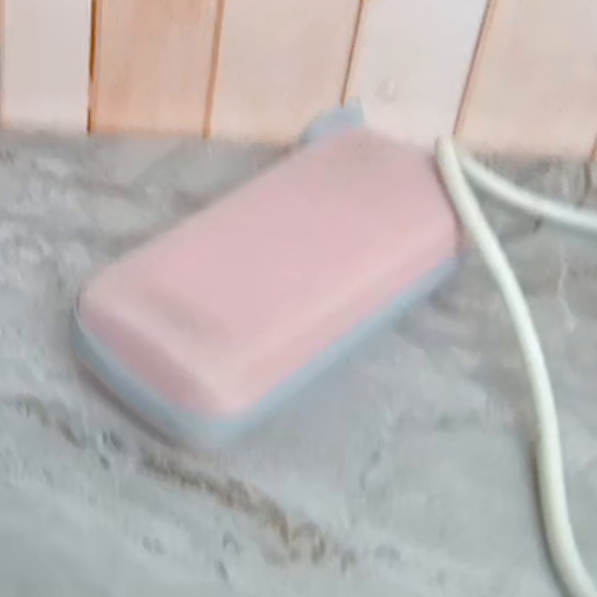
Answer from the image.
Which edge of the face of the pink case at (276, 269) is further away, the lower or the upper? Upper.
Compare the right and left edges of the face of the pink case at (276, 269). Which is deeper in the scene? Right.
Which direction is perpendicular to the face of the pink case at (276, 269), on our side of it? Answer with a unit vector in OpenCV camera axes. x=0.30, y=-0.66, z=-0.68
